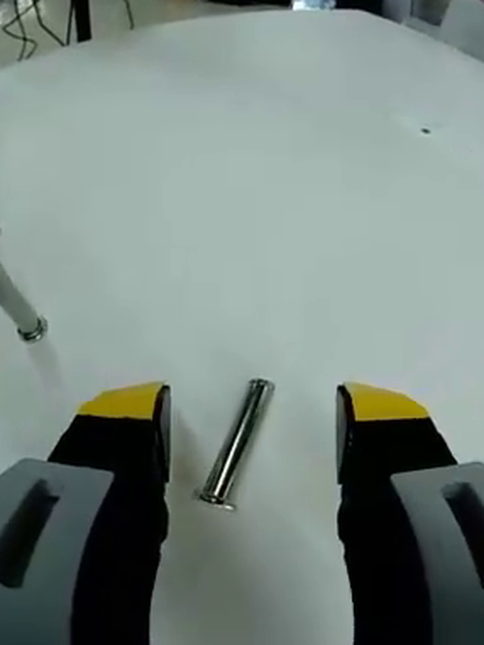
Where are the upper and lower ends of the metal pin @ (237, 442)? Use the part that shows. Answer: (264, 380) and (209, 502)
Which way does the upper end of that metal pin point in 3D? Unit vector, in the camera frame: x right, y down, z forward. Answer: (0.38, -0.81, 0.44)
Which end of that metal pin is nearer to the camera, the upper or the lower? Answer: lower
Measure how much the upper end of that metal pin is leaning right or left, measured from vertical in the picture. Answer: right by 24 degrees
